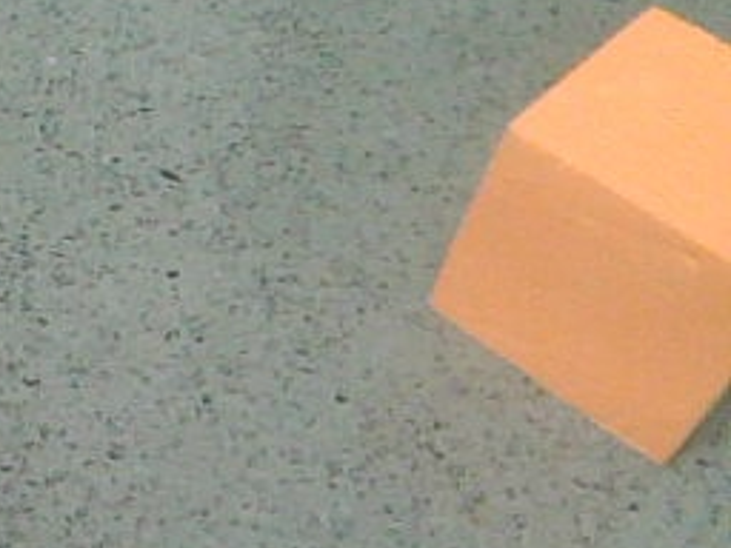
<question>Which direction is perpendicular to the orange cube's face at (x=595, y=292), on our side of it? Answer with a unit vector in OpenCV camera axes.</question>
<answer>[-0.57, 0.51, -0.65]</answer>
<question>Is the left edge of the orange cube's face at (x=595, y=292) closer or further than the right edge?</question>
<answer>further</answer>
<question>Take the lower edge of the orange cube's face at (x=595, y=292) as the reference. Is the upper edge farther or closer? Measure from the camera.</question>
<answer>closer</answer>
